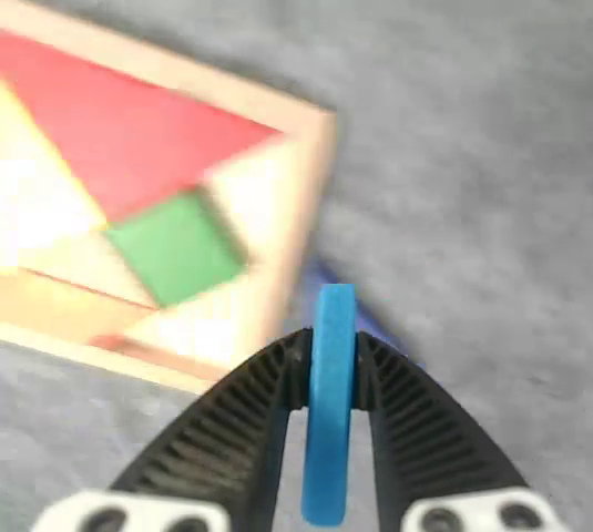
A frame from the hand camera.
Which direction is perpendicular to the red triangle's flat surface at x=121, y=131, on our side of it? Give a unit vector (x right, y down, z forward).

(-0.13, 0.44, -0.89)

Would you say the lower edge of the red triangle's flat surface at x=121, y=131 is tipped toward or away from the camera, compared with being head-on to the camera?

away from the camera

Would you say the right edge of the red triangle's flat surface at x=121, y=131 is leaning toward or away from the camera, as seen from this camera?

toward the camera

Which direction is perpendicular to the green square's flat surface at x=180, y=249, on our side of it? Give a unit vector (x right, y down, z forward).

(-0.13, 0.44, -0.89)

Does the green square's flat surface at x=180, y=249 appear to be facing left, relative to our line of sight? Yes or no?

yes

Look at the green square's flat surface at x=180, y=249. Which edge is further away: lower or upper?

the lower edge

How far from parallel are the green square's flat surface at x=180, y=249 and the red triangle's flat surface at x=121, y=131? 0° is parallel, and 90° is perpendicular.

0°

